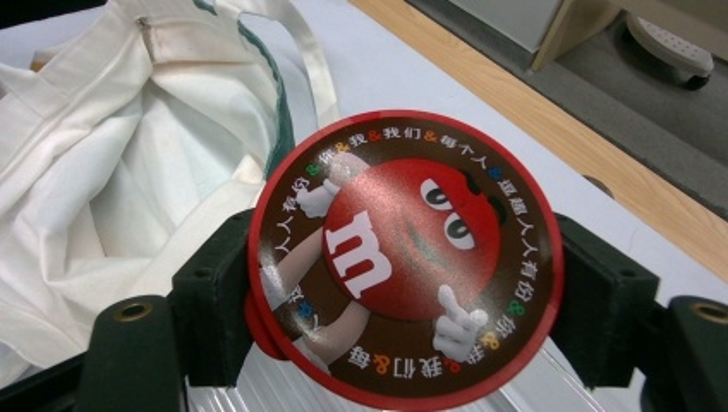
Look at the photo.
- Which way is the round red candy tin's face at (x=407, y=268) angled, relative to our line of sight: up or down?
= Up
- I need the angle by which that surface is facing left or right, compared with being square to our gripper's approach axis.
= 0°
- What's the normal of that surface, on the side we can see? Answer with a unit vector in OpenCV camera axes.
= x=0.01, y=-0.35, z=-0.94
